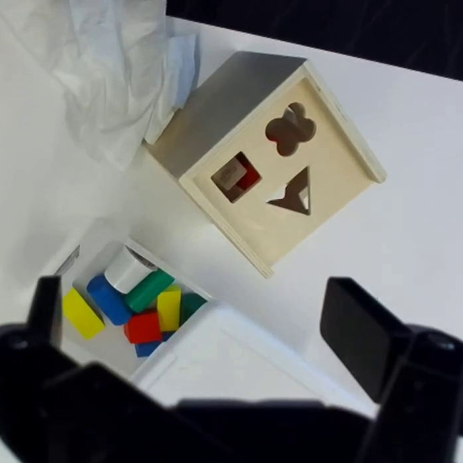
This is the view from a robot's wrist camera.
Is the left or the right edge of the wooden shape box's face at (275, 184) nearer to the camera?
Left.
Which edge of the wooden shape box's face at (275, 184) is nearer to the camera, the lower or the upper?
Upper.
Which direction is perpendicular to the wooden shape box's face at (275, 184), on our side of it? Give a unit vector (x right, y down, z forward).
(0.44, 0.31, -0.84)
